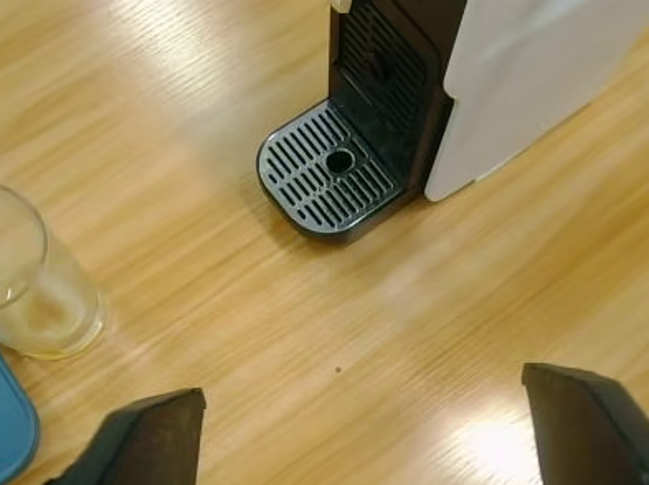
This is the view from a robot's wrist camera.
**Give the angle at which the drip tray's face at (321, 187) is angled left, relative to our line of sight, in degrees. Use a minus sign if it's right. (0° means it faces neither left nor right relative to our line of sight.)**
-2

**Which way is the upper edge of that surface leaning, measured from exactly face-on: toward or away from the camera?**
Away

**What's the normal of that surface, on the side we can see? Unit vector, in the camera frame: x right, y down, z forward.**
x=0.03, y=-0.44, z=-0.90

